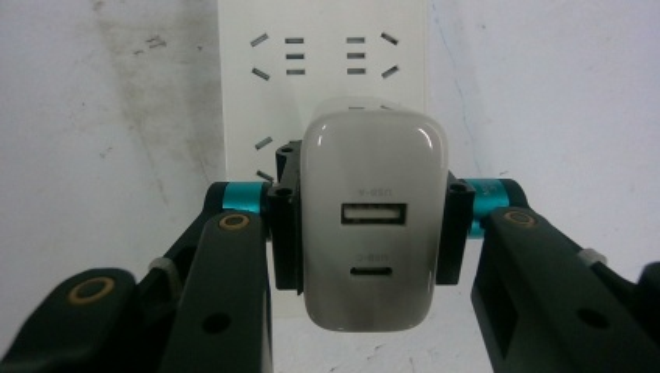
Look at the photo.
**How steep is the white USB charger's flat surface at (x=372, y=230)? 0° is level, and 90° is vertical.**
12°

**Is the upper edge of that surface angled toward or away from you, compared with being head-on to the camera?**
toward

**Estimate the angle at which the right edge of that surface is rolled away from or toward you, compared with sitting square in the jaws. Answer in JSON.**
{"direction": "toward", "degrees": 2}

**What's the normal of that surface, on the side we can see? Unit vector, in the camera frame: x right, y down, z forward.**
x=-0.02, y=0.28, z=-0.96

